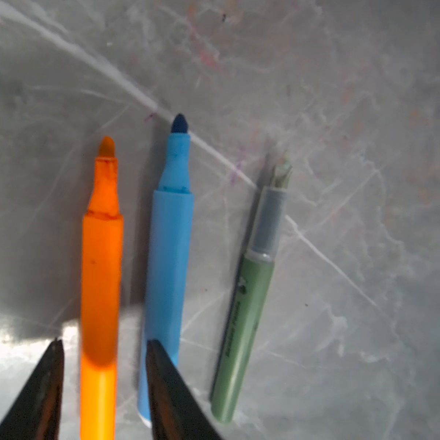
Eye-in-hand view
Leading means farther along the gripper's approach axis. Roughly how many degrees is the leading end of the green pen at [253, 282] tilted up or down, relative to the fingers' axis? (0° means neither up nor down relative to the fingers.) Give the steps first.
Ends: upper [284, 153]; lower [219, 420]
Axis, lower to upper (right, down, forward): (0.22, -0.98, -0.03)
Fingers: (-0.38, -0.47, 0.79)
Result: 69 deg up
